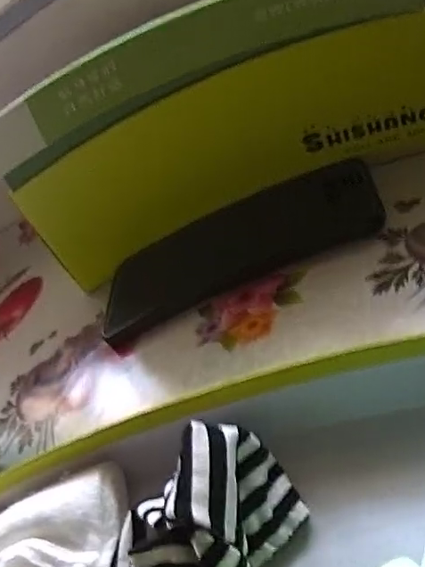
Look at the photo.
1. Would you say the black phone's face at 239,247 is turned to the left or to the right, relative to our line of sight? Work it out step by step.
Normal (right, down, forward): (-0.47, -0.68, -0.56)
Result: Left.
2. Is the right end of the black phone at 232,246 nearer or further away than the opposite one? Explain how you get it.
Ends: right 376,188; left 96,321
Axis, left to right (right, down, forward): (0.88, -0.41, -0.24)
Result: Nearer.
